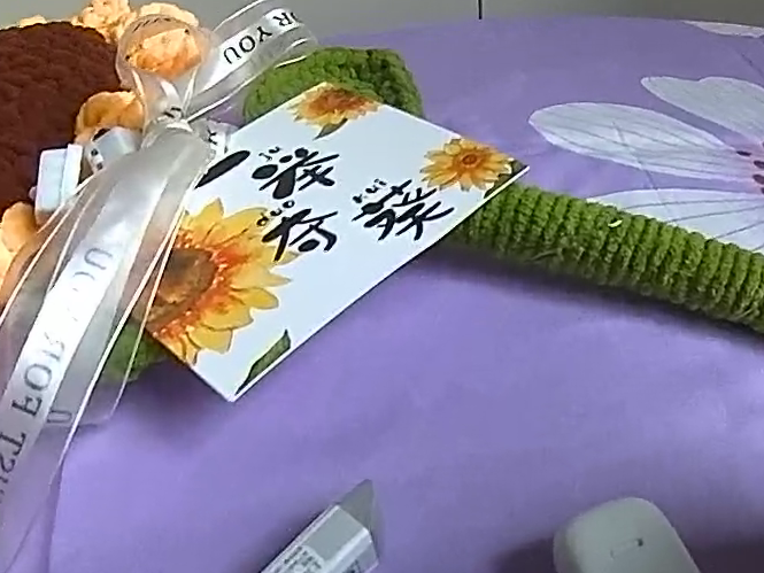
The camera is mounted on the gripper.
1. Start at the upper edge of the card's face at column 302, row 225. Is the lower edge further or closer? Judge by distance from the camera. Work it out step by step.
Normal (right, down, forward): [-0.07, -0.69, -0.72]
Result: closer
